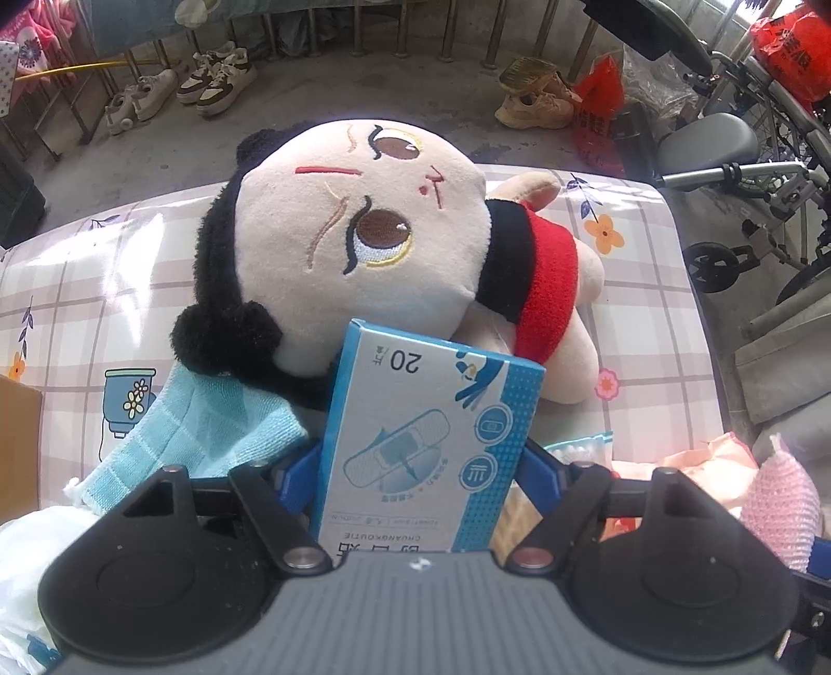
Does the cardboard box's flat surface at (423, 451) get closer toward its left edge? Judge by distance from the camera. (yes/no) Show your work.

Normal (right, down, forward): (0.22, 0.08, -0.97)
Result: yes

